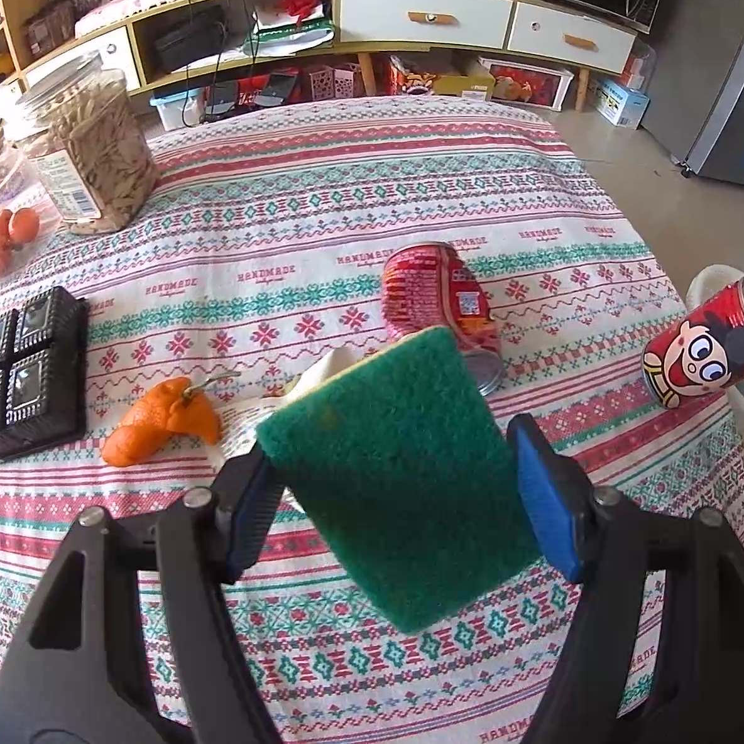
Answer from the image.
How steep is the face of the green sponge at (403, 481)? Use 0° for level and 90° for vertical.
27°
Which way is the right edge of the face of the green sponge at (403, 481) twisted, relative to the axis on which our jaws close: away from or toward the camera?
Away from the camera
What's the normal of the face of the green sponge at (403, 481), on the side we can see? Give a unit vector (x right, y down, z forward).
x=0.08, y=0.04, z=-1.00
